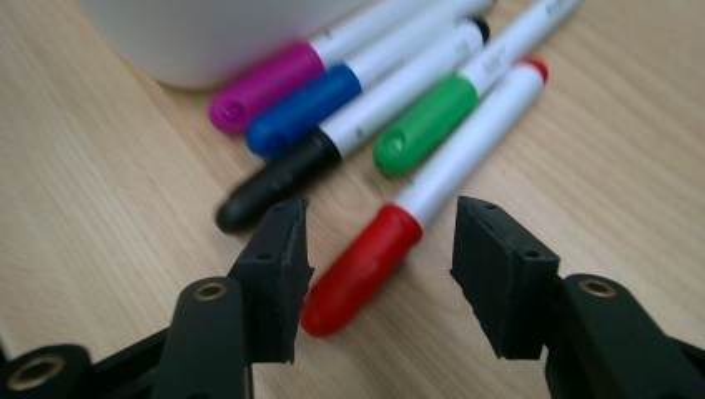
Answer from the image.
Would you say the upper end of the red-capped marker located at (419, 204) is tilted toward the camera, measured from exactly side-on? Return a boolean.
false

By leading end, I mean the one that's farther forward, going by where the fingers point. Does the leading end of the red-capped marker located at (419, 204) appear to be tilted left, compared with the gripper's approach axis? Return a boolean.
false

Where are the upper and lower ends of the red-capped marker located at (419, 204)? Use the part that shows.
(542, 63) and (307, 331)

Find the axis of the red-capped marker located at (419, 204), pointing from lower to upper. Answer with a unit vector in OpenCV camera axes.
[0.66, -0.68, 0.31]

